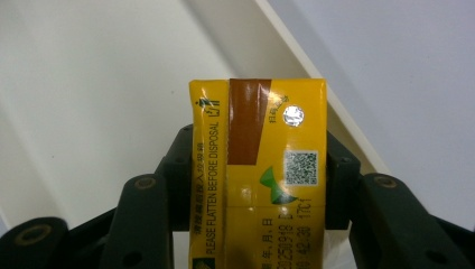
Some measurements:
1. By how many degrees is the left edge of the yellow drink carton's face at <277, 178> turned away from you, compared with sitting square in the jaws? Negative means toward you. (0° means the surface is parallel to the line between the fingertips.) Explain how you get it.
Normal (right, down, forward): x=0.00, y=-0.07, z=-1.00
Line between the fingertips: x=1.00, y=0.01, z=0.01
Result: 1
